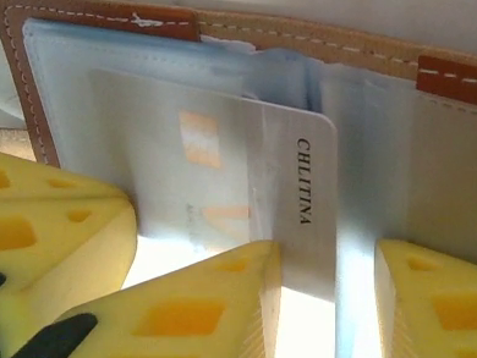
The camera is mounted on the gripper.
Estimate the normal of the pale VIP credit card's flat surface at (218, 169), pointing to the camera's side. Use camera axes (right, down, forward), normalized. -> x=-0.53, y=0.49, z=-0.69
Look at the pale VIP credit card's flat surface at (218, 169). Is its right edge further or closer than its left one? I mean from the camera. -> closer
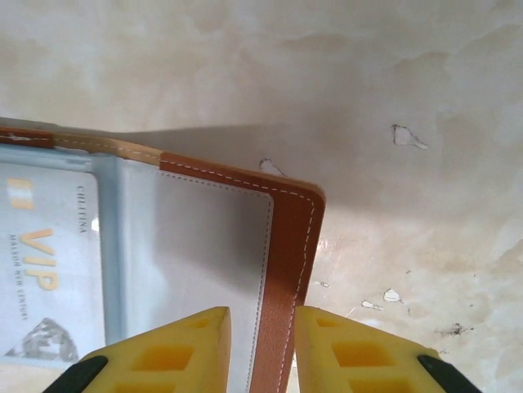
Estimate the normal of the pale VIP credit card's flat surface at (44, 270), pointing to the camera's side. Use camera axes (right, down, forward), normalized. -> x=0.00, y=0.31, z=-0.95
